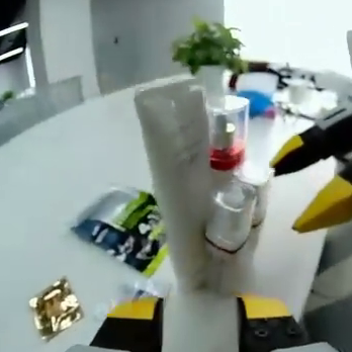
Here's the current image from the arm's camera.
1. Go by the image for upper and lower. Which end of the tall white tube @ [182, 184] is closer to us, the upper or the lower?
upper
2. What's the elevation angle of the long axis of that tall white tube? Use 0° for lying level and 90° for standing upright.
86 degrees
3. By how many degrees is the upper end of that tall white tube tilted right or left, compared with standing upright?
0 degrees
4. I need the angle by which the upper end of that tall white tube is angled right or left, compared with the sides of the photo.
left by 5 degrees
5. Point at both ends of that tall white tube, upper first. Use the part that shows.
[174, 79] and [191, 289]
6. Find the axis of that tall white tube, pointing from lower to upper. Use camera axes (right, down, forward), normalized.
(-0.09, -0.86, -0.49)
